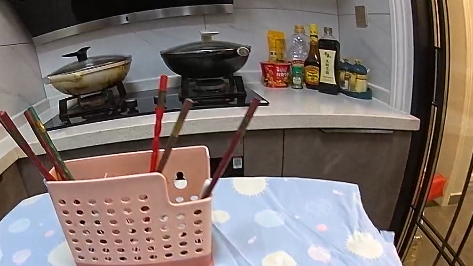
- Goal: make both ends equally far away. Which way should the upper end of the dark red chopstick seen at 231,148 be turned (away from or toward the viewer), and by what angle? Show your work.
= Ends: upper 258,97; lower 204,199
Axis, lower to upper (right, down, forward): [0.47, -0.87, -0.14]
Result: Turn it away from the viewer by 11°.
